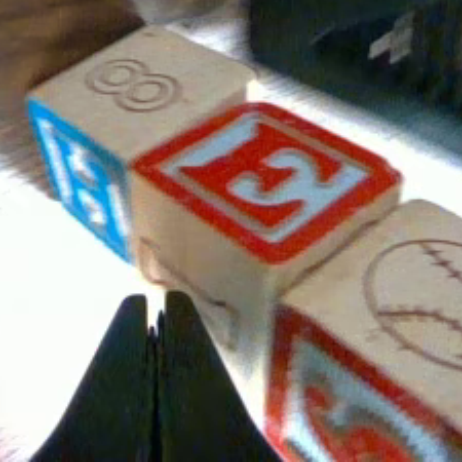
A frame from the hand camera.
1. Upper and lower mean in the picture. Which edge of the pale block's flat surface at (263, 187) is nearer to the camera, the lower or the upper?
Lower.
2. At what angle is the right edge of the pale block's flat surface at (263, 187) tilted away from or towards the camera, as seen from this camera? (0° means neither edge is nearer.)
0°.
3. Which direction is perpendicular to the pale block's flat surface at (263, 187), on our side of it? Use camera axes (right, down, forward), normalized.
(-0.03, -0.68, -0.74)
